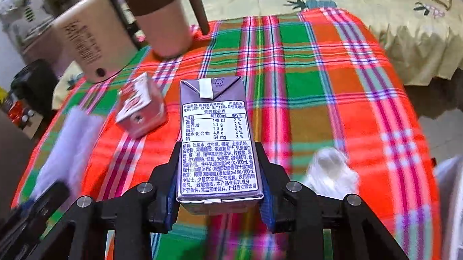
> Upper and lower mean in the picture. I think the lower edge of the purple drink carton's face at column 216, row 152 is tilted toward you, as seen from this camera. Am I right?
yes
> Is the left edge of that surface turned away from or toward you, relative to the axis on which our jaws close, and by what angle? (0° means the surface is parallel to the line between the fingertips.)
away from me by 2°
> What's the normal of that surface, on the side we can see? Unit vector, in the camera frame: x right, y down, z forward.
(0.04, -0.50, -0.86)
